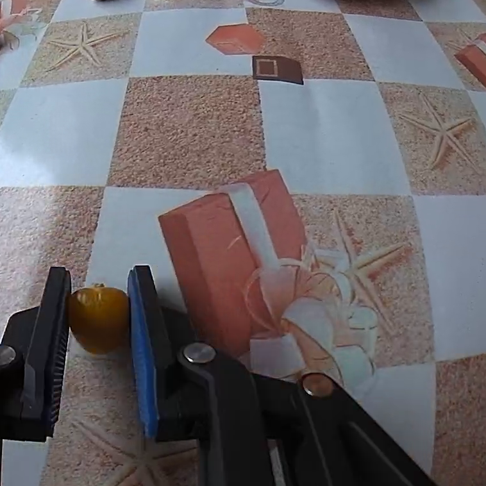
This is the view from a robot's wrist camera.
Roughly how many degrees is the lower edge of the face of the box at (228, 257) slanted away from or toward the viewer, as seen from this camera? 24° toward the viewer
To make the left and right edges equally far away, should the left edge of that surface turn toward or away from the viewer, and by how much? Turn it 4° away from the viewer
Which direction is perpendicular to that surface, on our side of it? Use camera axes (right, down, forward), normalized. (0.09, -0.43, -0.90)
